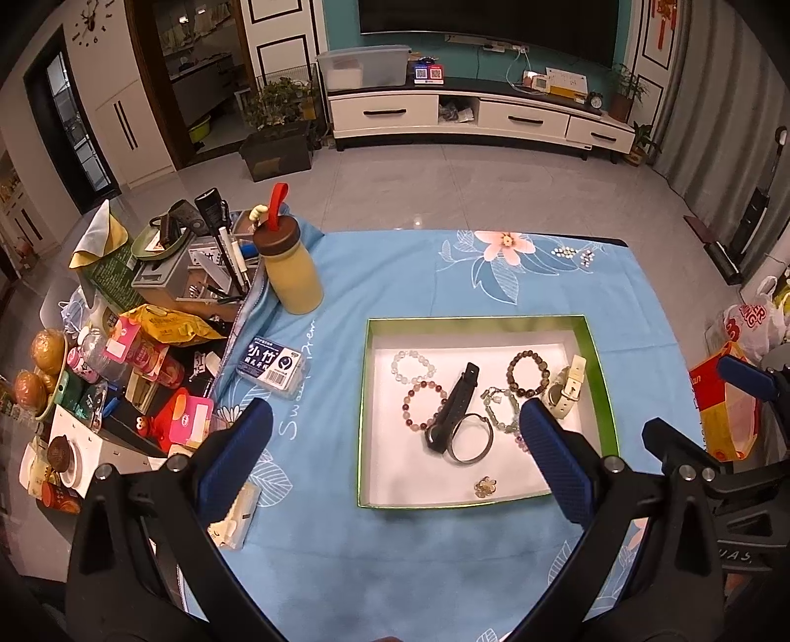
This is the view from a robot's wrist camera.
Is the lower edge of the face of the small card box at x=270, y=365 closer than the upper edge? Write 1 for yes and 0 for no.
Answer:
1
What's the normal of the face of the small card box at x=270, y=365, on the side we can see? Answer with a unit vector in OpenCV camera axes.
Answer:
x=-0.05, y=-0.52, z=-0.85
